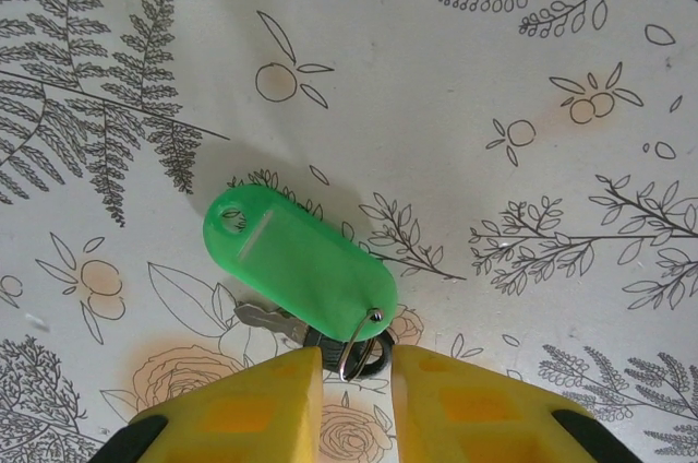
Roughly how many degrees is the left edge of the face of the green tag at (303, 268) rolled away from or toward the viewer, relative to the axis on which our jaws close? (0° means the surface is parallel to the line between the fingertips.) 1 degree toward the viewer.
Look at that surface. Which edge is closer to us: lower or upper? The upper edge.
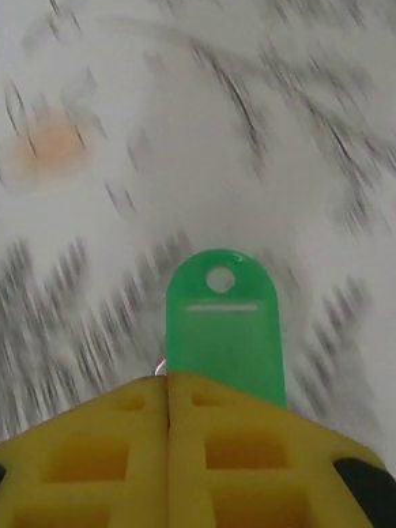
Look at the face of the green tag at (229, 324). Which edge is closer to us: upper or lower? The lower edge.
